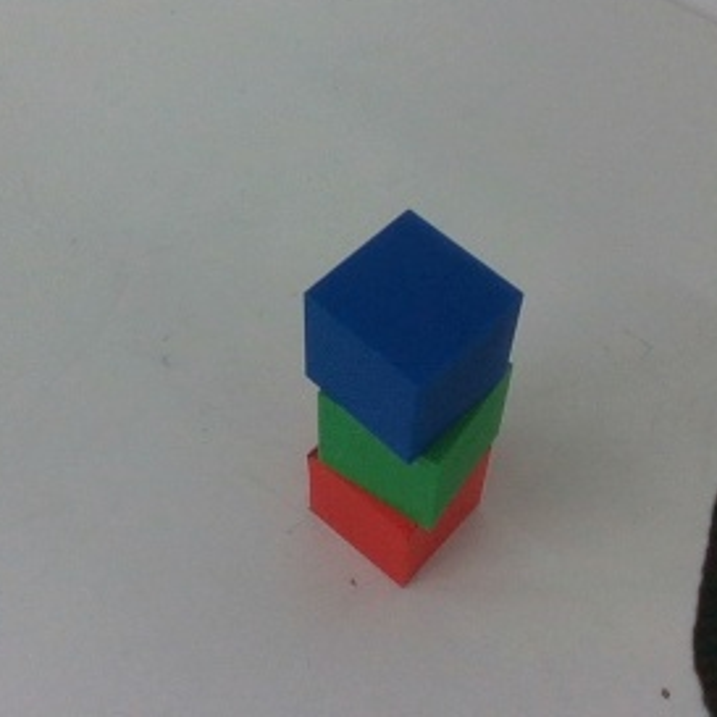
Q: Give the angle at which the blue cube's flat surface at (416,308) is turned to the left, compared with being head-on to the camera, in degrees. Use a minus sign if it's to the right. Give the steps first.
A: Normal (right, down, forward): x=0.02, y=-0.49, z=-0.87
Result: -4
